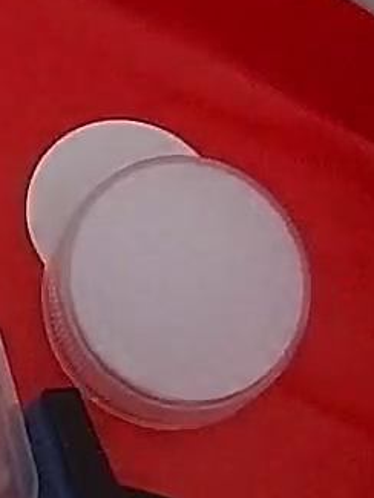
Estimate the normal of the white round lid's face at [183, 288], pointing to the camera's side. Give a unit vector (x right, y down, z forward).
[0.25, -0.29, -0.92]
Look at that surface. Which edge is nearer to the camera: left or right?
Left
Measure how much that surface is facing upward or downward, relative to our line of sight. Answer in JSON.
{"direction": "up", "degrees": 15}
